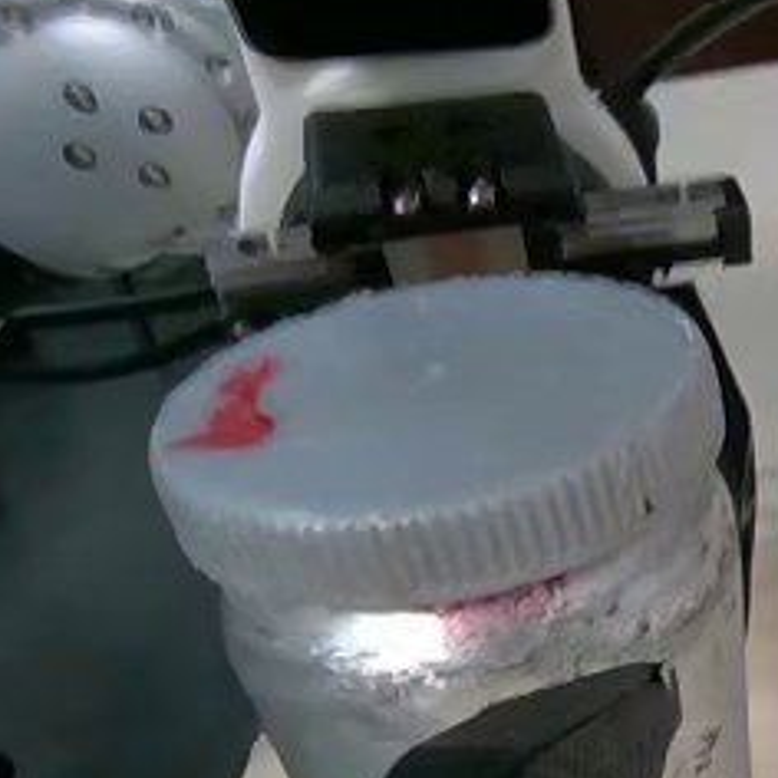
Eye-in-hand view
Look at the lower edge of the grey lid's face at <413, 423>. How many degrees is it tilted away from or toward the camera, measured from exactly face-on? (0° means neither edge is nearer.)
60° toward
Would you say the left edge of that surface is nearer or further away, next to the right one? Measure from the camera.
further away
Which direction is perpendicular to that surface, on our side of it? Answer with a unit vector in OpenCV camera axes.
(-0.26, -0.85, -0.46)
